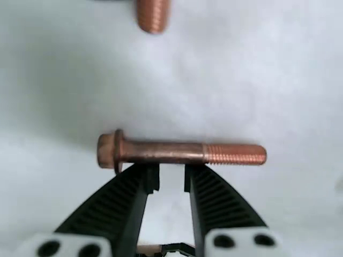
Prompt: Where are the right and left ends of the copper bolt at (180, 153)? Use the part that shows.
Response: (266, 156) and (96, 150)

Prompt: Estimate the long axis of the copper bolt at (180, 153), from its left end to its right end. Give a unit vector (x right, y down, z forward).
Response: [0.99, 0.04, 0.09]

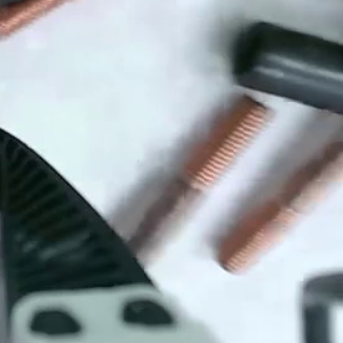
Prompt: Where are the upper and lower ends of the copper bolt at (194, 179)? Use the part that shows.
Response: (256, 101) and (134, 255)

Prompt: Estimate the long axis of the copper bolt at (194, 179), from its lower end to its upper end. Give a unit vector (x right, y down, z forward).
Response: [0.57, -0.76, -0.32]

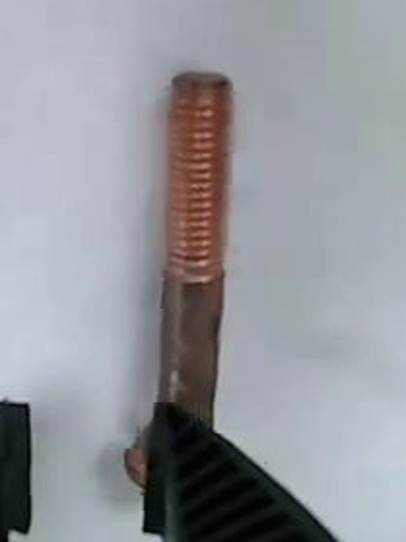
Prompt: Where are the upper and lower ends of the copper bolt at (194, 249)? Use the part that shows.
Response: (205, 72) and (185, 421)

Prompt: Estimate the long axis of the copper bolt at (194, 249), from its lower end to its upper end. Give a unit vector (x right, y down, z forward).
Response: [0.05, -0.91, -0.41]

